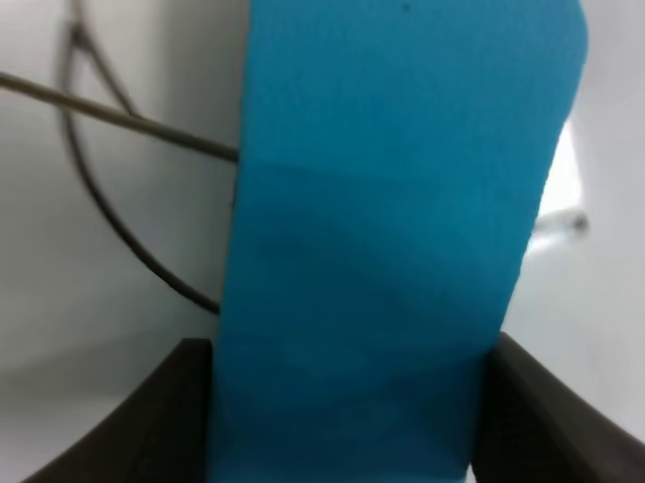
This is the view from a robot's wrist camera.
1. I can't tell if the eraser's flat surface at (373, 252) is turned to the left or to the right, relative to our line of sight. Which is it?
right
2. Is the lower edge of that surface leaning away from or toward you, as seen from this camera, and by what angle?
away by 19 deg
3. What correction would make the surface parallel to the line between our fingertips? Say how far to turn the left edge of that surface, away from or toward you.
turn it away from me by 4 deg
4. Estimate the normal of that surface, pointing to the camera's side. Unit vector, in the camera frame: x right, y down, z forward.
(0.08, 0.30, -0.95)
